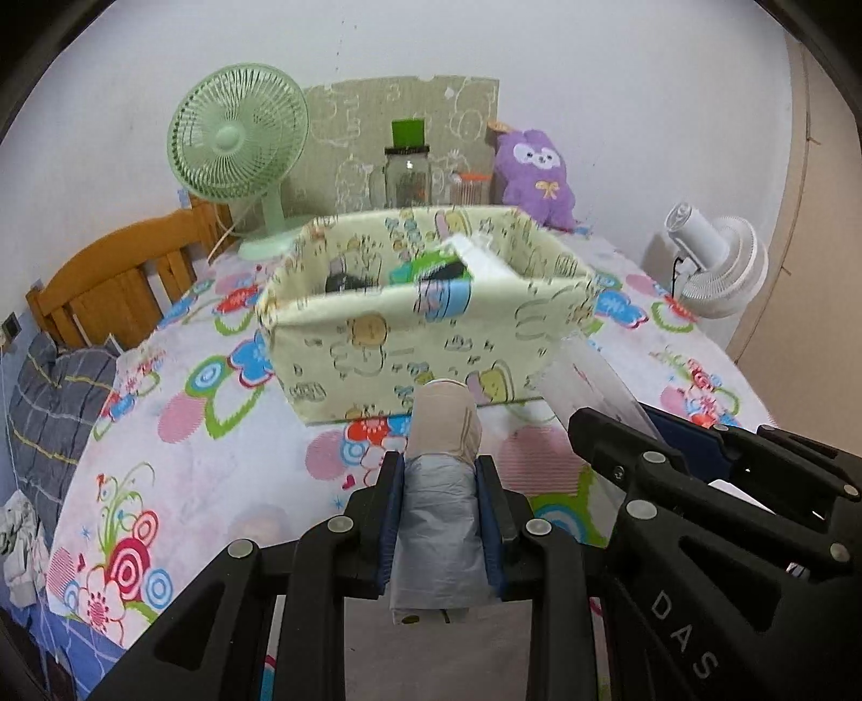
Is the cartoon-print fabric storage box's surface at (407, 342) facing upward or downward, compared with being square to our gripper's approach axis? Down.
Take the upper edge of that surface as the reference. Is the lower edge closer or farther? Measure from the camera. Farther.
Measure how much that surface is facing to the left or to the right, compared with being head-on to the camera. 7° right.
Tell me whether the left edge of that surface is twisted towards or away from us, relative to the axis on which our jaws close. Towards.
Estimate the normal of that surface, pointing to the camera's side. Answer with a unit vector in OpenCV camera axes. [0.15, 0.65, -0.75]
